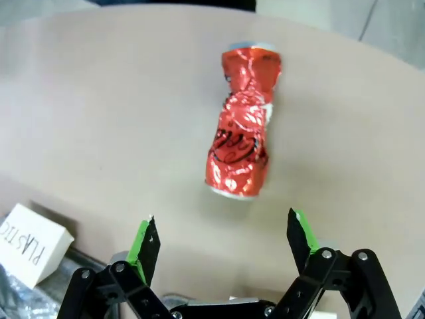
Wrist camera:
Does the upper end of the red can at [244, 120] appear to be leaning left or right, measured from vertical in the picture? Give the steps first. Ends: upper [256, 43]; lower [230, 197]
Result: right
